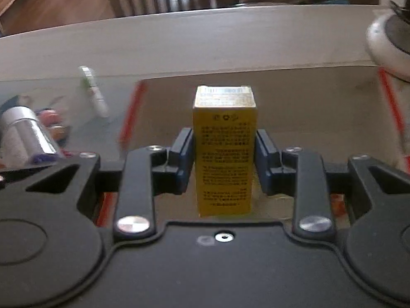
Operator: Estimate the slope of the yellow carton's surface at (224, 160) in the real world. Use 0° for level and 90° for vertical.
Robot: 64 deg
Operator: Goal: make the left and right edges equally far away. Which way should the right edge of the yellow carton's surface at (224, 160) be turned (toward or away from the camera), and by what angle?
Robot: turn it away from the camera by 3 deg
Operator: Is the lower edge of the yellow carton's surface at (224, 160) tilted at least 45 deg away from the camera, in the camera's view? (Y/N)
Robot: N
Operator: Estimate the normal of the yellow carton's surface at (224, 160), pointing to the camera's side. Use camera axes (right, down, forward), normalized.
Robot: [-0.11, 0.54, -0.84]
